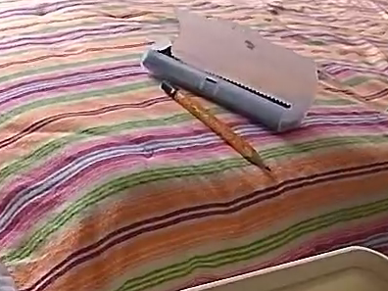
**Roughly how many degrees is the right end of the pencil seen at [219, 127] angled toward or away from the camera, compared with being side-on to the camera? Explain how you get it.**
Ends: right [272, 173]; left [165, 84]
Axis, left to right (right, down, forward): [0.54, 0.48, -0.69]
Result: 43° toward

